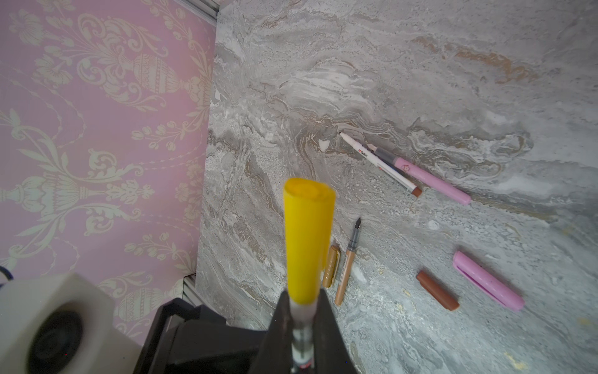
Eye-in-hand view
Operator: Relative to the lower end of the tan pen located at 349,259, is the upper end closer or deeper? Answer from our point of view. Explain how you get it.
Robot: Ends: upper 359,217; lower 337,305
Axis, lower to upper (right, down, forward): x=0.21, y=-0.97, z=-0.16
Result: Closer.
